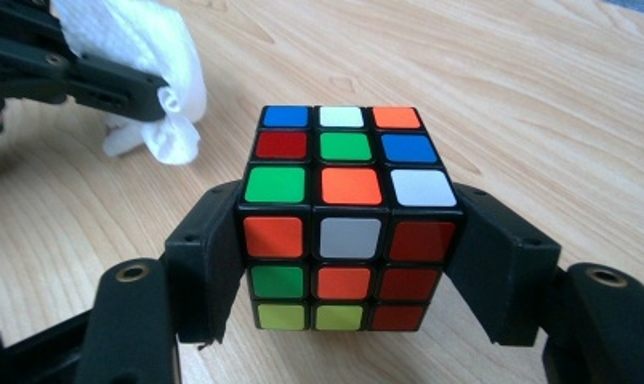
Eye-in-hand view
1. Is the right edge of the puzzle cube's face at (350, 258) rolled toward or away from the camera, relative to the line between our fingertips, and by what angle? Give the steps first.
Normal (right, down, forward): x=0.00, y=0.60, z=-0.80
Line between the fingertips: x=1.00, y=0.01, z=0.04
Result: toward the camera by 2 degrees
